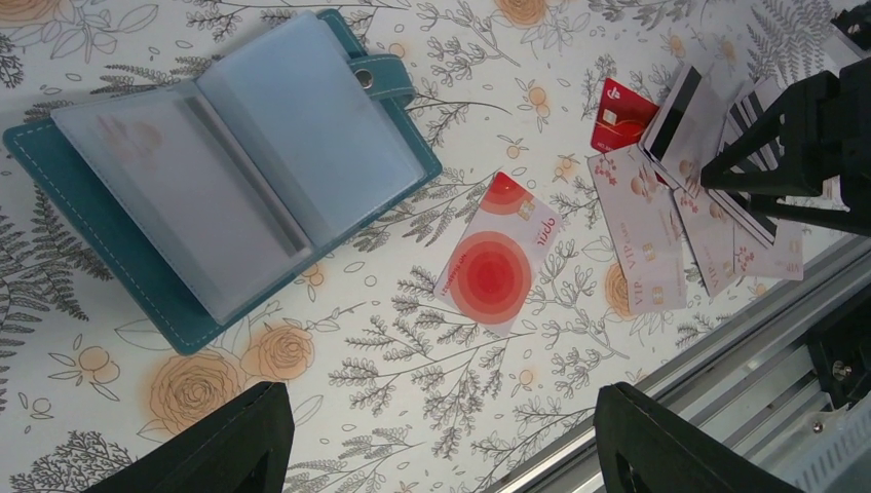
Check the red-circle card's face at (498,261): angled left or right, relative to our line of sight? Right
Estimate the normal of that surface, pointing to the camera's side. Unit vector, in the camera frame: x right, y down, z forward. [0.36, -0.07, -0.93]
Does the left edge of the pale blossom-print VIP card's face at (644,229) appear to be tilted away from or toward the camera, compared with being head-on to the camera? Toward
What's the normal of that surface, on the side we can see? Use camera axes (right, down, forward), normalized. [0.36, -0.06, -0.93]
